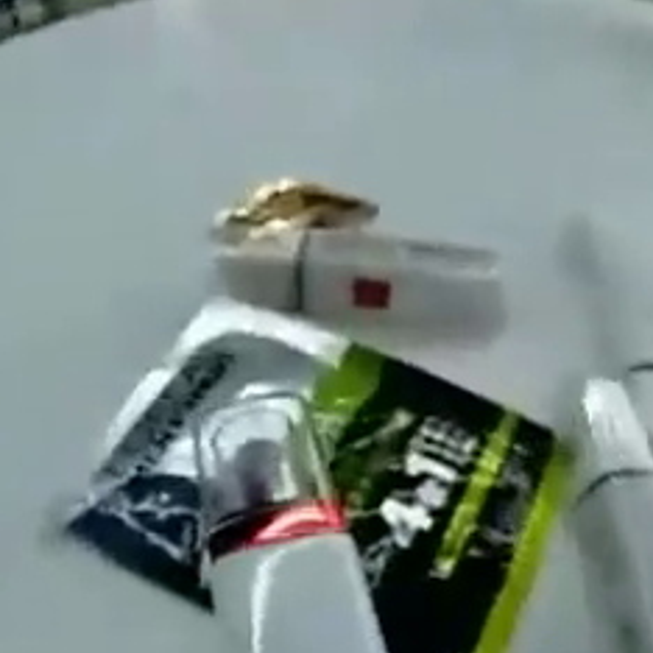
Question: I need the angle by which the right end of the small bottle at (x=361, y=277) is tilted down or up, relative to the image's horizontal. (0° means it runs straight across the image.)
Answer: Down by 6 degrees

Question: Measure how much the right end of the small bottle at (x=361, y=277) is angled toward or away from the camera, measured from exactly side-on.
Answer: Toward by 2 degrees

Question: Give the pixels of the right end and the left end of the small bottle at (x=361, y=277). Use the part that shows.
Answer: (x=507, y=298) and (x=214, y=269)

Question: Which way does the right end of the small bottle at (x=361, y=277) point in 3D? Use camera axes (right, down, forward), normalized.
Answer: x=0.99, y=0.09, z=-0.08

